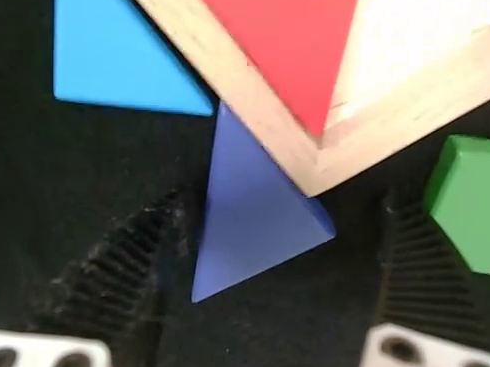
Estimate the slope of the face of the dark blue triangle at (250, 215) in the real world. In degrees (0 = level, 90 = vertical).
4°.

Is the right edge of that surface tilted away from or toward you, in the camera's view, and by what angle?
6° toward.

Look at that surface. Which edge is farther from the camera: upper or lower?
Lower.

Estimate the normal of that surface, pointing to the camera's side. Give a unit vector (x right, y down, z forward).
[-0.09, 0.54, -0.84]

